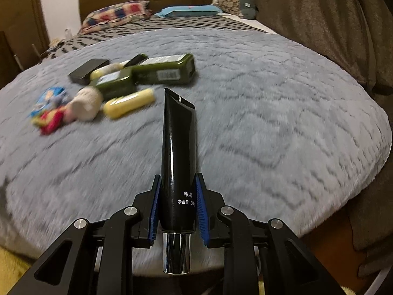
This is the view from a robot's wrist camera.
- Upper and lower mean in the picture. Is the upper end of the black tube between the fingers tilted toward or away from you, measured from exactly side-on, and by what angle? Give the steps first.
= Ends: upper (181, 88); lower (175, 233)
Axis, lower to upper (right, down, forward): (-0.02, -0.83, 0.56)
Result: 36 degrees away from me
